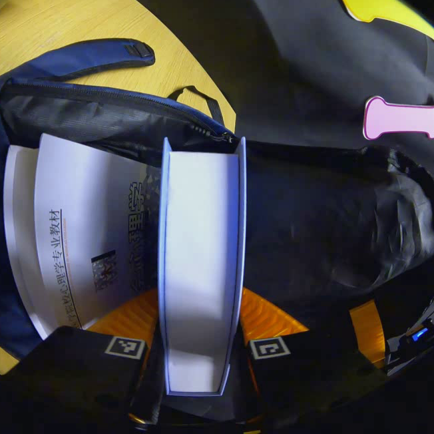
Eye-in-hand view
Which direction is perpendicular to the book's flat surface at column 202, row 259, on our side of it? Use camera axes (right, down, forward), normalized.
x=0.06, y=-0.02, z=-1.00
